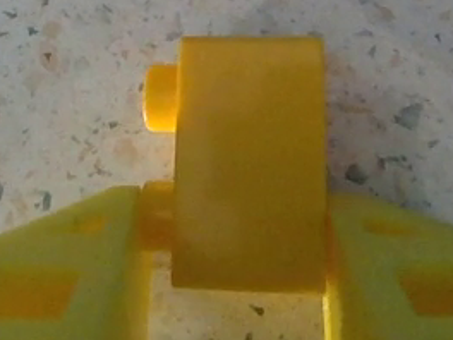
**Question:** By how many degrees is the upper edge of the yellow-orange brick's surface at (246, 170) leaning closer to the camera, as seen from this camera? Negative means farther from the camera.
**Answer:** 2

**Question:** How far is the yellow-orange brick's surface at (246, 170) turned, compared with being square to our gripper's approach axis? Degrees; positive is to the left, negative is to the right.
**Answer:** 5

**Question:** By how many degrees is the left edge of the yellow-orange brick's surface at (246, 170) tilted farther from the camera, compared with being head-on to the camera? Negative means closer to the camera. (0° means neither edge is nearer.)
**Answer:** 3

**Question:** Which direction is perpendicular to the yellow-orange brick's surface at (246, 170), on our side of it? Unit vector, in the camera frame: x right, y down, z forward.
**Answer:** (-0.07, 0.03, -1.00)

